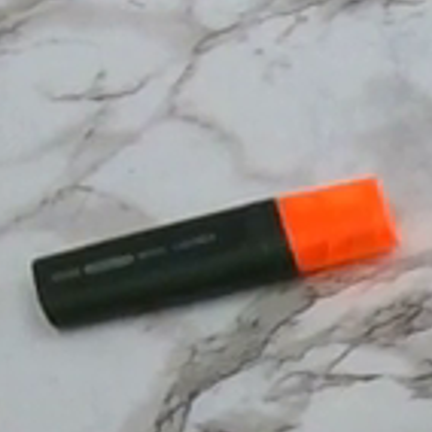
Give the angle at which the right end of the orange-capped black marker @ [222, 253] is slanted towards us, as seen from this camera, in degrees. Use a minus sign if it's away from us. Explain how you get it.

Ends: right [389, 213]; left [39, 298]
Axis, left to right (right, down, forward): (0.96, -0.28, -0.08)
Result: 5

